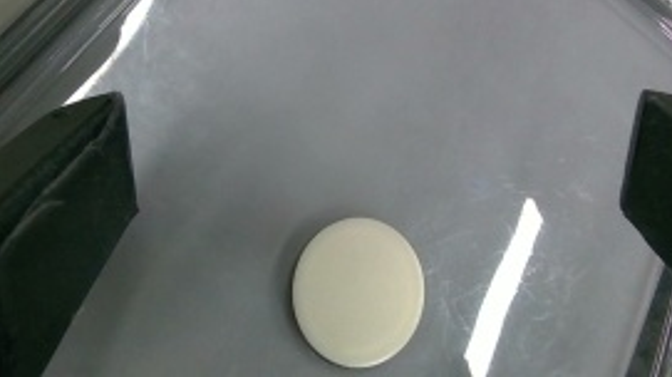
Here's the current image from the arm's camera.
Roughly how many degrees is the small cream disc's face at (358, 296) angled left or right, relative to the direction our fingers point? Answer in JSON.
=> {"direction": "right", "degrees": 24}
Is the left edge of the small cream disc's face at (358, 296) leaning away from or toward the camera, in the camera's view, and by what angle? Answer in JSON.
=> {"direction": "toward", "degrees": 23}
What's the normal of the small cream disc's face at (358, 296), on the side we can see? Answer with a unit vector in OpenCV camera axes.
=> [0.36, -0.08, -0.93]
